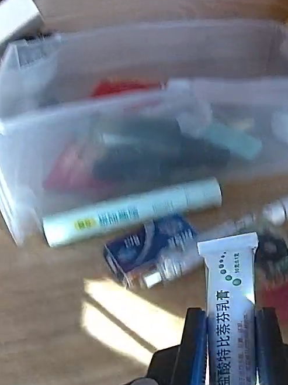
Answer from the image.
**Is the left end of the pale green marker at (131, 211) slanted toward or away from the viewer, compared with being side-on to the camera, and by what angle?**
6 deg toward the viewer

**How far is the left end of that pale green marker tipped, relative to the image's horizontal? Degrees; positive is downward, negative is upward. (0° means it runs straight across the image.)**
15

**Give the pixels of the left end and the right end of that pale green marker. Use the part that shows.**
(44, 235) and (220, 188)

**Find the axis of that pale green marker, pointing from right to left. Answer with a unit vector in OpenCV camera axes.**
(-0.96, 0.23, -0.14)

